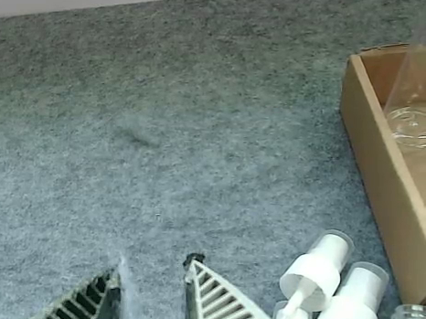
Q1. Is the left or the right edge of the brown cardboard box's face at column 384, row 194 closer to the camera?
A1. right

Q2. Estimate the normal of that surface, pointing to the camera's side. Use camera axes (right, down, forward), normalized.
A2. [-1.00, 0.07, -0.02]

